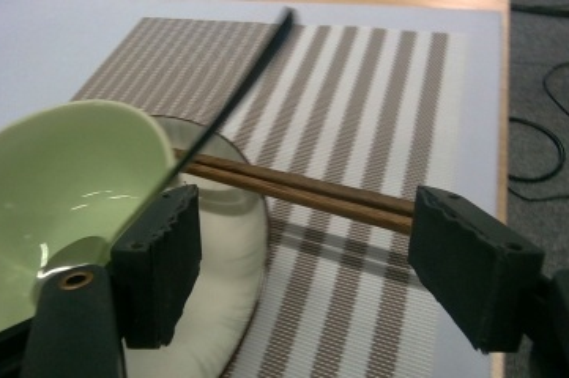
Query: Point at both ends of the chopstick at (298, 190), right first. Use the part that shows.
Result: (413, 219) and (188, 162)
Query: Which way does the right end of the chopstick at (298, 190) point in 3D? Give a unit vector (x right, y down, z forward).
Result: [0.93, 0.23, -0.30]
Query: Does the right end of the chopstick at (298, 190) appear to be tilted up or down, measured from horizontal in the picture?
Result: down
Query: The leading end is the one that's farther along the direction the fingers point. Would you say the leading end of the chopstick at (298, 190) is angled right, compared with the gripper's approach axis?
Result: no
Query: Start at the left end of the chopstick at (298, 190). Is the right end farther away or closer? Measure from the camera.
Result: closer
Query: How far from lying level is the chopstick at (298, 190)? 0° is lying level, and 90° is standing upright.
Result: 0°
